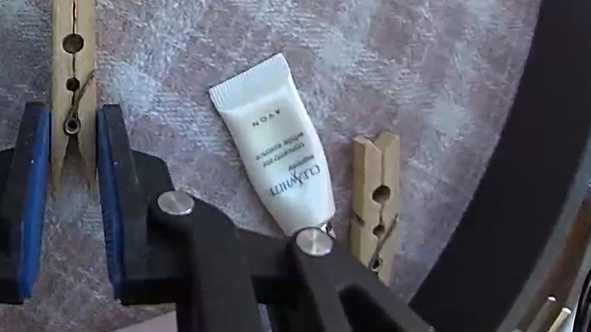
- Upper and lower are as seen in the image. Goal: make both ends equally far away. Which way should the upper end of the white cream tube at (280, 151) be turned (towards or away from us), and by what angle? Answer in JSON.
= {"turn": "away", "degrees": 6}
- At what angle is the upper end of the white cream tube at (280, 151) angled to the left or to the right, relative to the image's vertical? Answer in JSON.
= {"direction": "left", "degrees": 24}
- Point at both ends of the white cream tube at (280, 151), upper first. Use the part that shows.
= (243, 71) and (313, 231)
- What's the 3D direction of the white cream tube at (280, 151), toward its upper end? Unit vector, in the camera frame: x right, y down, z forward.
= [-0.42, -0.89, -0.15]
